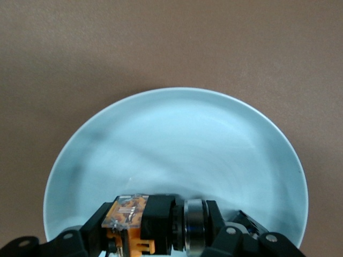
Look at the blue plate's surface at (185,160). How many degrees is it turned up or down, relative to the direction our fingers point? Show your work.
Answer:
Normal (right, down, forward): (0.03, 0.17, -0.99)
Fingers: (0.01, -0.08, 1.00)
Result: 5° down
